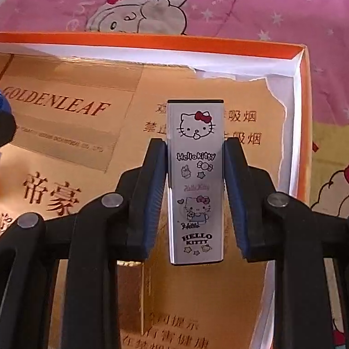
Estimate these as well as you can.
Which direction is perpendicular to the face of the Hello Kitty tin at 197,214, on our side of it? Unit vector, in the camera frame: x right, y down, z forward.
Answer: x=0.06, y=0.24, z=-0.97
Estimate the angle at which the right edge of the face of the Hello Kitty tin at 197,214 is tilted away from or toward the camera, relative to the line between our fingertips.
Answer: away by 8 deg
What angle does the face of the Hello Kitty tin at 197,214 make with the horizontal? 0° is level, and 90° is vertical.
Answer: 31 deg
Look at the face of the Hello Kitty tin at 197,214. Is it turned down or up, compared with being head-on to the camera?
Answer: down
